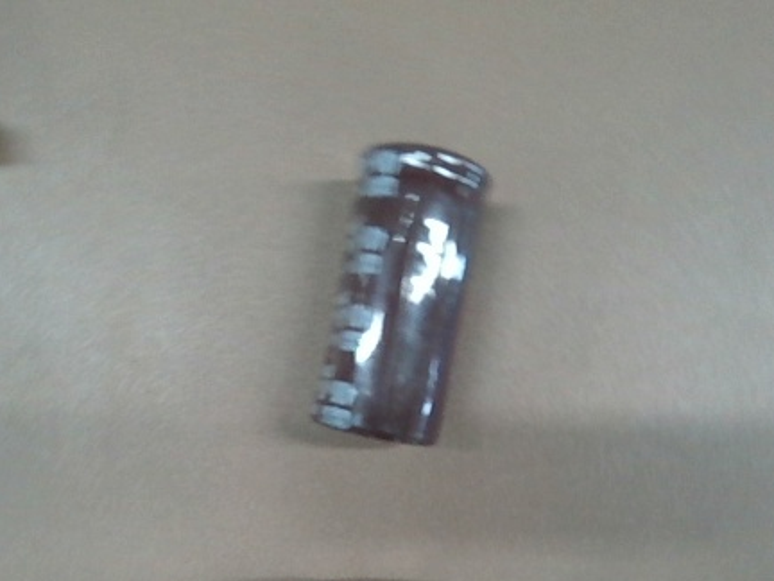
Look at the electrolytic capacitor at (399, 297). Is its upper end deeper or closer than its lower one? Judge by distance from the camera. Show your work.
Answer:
Ends: upper (424, 145); lower (377, 437)
Axis, lower to upper (right, down, forward): (0.16, -0.98, 0.15)
Result: deeper
